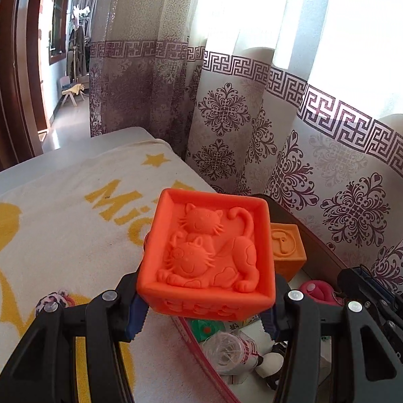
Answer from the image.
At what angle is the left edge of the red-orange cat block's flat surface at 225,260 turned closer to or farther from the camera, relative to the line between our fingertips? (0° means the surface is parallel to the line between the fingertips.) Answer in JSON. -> {"direction": "closer", "degrees": 1}
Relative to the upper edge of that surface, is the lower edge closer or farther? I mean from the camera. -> closer
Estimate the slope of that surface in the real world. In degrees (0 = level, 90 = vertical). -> 11°
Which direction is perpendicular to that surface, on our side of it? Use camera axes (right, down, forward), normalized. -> (0.03, -0.60, -0.80)
